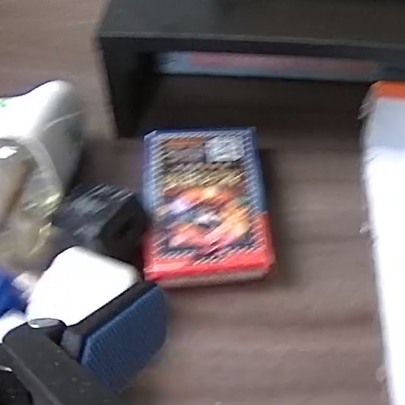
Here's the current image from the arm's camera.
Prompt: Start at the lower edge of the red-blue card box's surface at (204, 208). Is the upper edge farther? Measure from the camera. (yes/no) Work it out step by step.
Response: Normal (right, down, forward): (-0.04, -0.60, -0.80)
Result: yes

